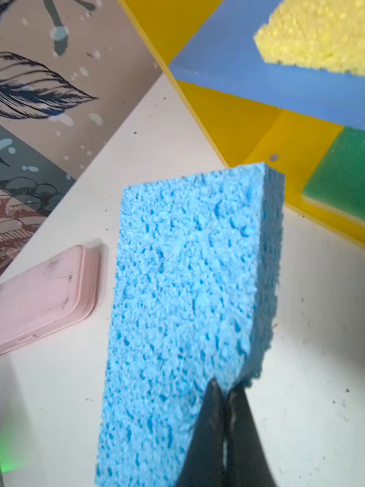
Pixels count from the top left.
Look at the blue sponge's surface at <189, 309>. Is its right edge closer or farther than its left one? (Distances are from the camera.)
closer
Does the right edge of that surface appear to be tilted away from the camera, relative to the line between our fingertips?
no
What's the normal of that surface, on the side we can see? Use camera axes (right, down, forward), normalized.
[-0.69, -0.12, -0.71]
